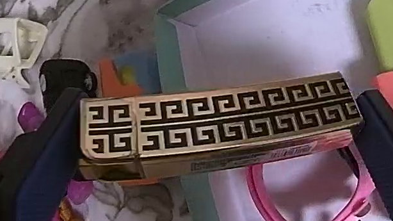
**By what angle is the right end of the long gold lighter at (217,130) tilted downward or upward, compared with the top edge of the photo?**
8° upward

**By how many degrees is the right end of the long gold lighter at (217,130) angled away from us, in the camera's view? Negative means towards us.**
8

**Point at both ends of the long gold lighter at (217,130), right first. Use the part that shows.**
(359,104) and (74,144)

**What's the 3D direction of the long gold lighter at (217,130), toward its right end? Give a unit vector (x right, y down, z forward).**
[0.99, -0.13, 0.08]

